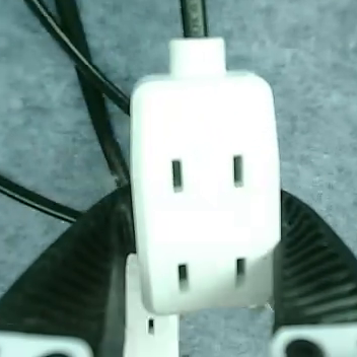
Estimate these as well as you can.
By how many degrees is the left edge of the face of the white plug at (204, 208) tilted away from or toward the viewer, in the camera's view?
5° toward.
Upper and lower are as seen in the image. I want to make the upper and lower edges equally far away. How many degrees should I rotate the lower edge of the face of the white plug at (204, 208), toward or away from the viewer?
Turn it 21° toward the viewer.
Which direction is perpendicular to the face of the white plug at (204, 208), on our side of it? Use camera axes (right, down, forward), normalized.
[0.03, 0.30, -0.95]
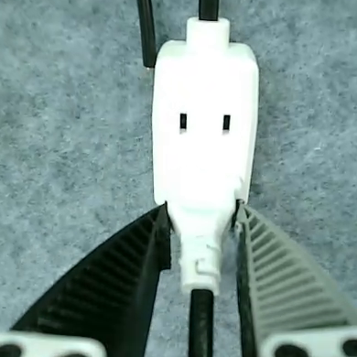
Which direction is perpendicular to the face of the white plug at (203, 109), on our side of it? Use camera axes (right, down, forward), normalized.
[-0.06, 0.29, -0.95]
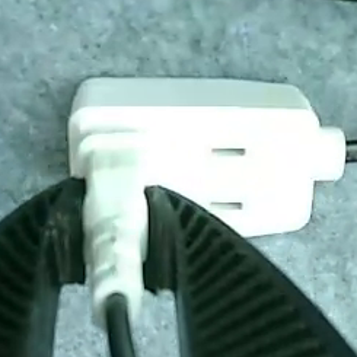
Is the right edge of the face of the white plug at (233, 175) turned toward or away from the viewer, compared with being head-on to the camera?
Away.
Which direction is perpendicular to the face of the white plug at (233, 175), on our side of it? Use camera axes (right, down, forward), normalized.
[0.10, 0.54, -0.84]
